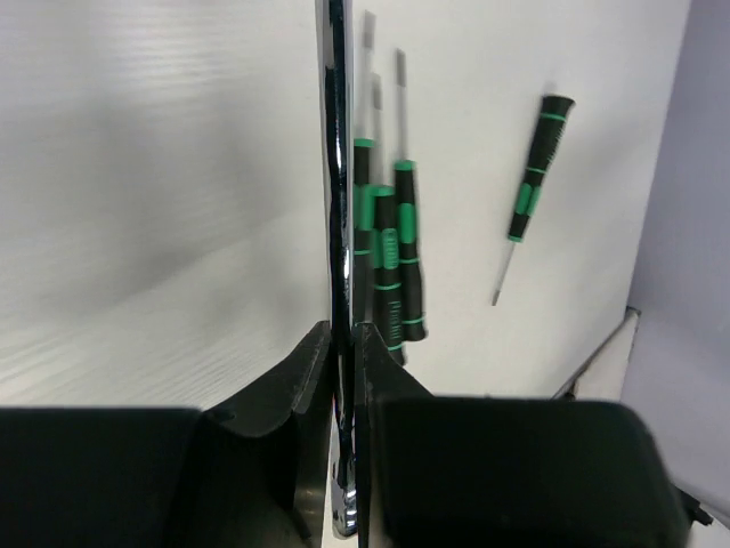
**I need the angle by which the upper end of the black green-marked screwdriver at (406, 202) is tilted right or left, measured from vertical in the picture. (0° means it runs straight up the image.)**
Left by 3 degrees.

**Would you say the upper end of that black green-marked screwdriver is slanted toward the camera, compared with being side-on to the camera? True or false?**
True.

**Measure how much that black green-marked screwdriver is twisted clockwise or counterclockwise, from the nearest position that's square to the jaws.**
Counterclockwise by 6 degrees.

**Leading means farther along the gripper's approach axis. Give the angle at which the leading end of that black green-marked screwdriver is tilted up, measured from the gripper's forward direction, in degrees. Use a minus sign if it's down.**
58

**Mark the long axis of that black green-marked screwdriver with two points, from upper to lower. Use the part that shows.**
(398, 49) and (414, 340)

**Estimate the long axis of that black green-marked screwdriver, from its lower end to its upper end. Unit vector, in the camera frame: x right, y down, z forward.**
[-0.08, -0.95, -0.31]

